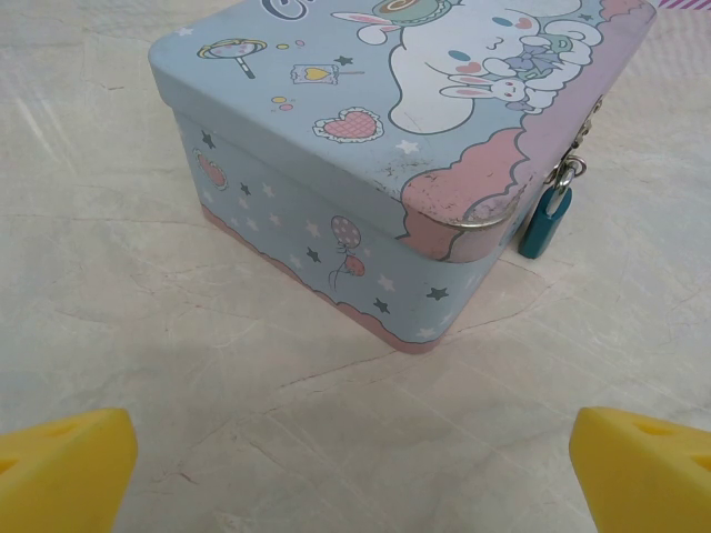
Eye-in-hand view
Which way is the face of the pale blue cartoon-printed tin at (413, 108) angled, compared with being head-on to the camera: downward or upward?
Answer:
upward
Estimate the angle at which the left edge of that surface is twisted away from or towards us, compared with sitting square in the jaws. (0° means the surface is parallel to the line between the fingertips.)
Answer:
towards us by 3 degrees
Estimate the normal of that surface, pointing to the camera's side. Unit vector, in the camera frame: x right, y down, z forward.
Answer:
(0.06, -0.59, -0.81)
